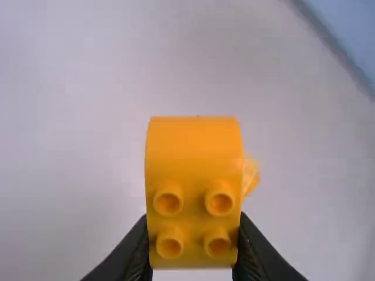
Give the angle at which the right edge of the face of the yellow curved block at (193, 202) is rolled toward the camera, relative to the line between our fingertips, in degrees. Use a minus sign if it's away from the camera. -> -2
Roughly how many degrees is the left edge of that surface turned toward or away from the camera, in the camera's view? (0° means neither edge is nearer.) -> 2° toward
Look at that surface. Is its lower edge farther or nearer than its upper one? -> Farther
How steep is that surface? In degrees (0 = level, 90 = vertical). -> 33°
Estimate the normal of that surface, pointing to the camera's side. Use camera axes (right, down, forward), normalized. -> x=0.01, y=0.18, z=-0.98
